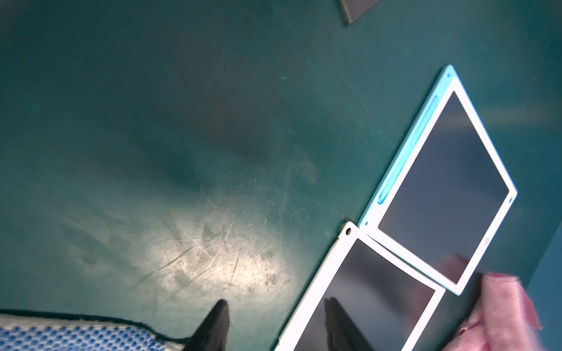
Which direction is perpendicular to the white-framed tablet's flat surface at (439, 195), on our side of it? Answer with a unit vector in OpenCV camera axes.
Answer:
x=0.37, y=0.22, z=-0.90
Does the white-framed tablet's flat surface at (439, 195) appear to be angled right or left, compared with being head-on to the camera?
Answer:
right
